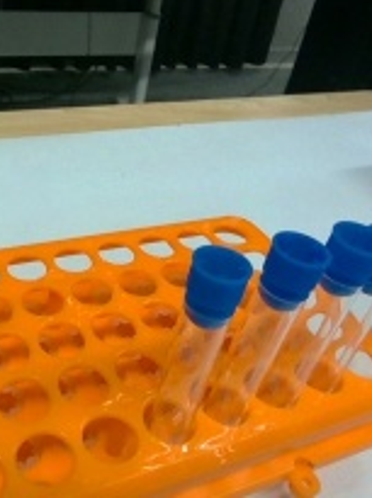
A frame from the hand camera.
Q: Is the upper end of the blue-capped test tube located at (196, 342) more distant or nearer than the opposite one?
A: Nearer
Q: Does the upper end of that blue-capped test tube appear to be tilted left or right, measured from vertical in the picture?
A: Right
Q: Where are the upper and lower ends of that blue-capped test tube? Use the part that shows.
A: (227, 248) and (164, 441)
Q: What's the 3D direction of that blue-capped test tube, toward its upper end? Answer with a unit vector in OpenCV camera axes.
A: (0.19, -0.75, -0.64)
